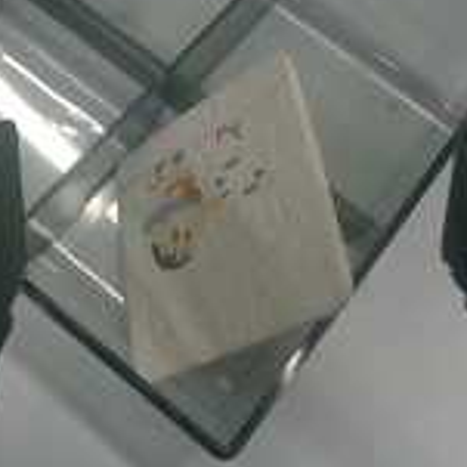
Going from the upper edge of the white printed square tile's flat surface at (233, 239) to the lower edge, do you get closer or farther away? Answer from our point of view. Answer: closer
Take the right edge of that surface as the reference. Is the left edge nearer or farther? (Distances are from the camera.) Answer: farther
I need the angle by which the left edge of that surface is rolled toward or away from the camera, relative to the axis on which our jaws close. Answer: 45° away
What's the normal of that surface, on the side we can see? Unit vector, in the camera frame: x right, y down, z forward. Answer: (-0.65, -0.19, -0.73)
